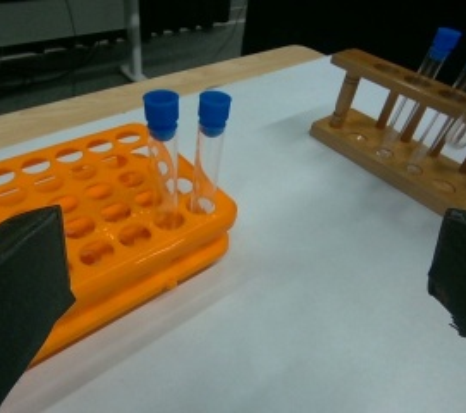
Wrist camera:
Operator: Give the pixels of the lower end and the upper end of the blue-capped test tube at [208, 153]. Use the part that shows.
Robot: [201, 213] and [215, 91]
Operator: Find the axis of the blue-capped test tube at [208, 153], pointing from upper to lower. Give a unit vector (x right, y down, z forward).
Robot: [-0.14, 0.75, 0.65]
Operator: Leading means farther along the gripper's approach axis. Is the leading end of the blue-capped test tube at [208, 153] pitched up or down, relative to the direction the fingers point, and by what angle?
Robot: down by 66°
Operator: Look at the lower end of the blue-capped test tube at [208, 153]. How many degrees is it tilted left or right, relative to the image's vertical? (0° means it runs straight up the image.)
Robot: left by 7°
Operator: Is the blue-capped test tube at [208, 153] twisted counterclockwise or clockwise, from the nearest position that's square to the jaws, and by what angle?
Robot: clockwise by 7°
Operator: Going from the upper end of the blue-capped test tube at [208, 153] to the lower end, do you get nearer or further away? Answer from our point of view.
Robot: further away
